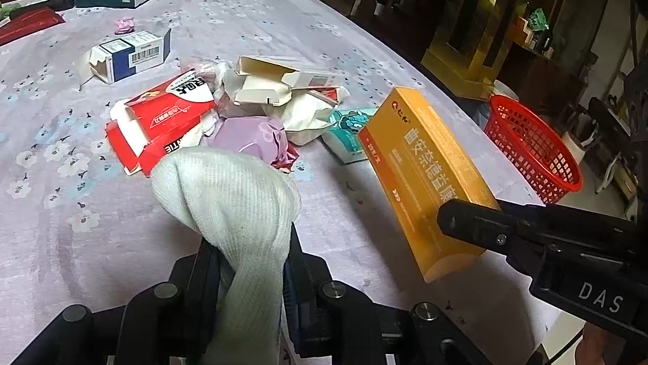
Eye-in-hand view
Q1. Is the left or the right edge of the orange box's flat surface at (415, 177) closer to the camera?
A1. Right.

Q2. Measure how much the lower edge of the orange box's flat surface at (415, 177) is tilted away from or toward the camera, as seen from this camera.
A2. Away by 2°.

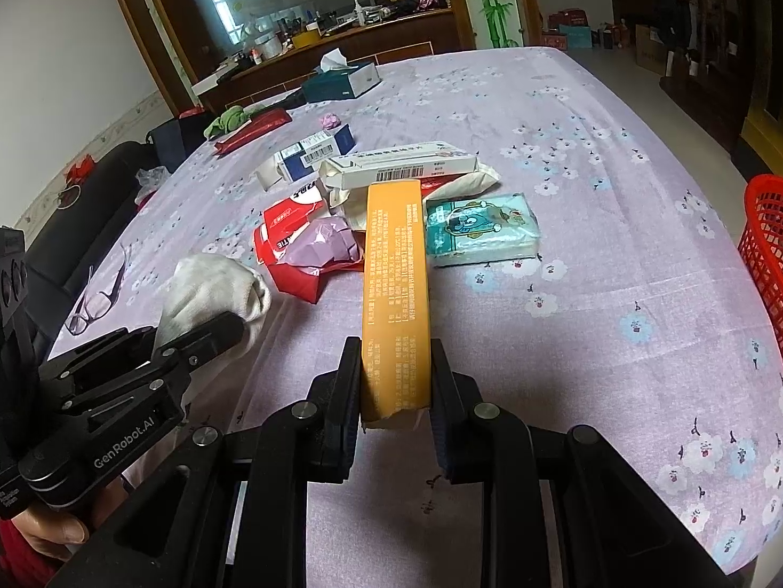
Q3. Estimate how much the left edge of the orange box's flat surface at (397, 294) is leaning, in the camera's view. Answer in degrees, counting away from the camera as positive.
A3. 8

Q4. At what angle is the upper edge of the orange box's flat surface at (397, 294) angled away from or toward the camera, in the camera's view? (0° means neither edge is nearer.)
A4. Away by 25°.

